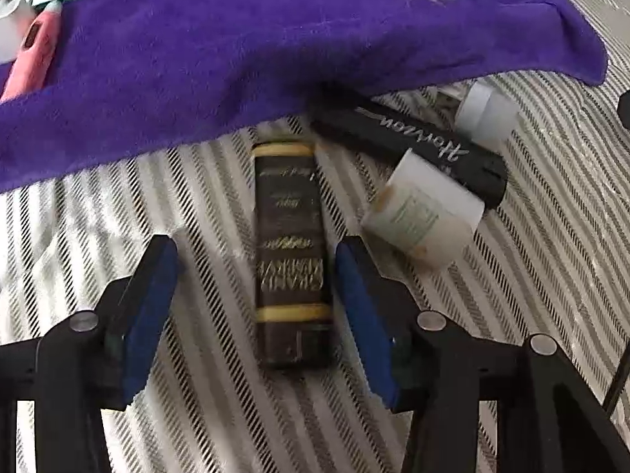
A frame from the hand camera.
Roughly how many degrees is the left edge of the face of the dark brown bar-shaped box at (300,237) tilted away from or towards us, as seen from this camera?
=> 2 deg towards us
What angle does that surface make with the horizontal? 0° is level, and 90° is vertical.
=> 4 deg
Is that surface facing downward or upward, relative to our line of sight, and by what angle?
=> 21 deg upward
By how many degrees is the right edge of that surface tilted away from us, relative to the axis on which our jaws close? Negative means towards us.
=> -5
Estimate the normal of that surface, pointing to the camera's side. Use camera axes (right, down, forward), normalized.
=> (0.07, -0.37, -0.93)
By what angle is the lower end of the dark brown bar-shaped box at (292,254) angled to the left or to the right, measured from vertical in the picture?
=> 4 deg to the right
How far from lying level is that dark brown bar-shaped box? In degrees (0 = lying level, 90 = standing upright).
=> 1 deg
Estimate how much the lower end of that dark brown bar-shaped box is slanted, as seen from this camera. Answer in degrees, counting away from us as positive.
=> -19
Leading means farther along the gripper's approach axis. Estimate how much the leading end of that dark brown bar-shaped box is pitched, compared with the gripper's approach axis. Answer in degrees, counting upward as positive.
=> 41
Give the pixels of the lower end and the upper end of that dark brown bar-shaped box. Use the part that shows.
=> (299,371) and (283,136)
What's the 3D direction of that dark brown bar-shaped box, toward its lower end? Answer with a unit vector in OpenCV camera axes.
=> (0.10, 0.93, -0.34)
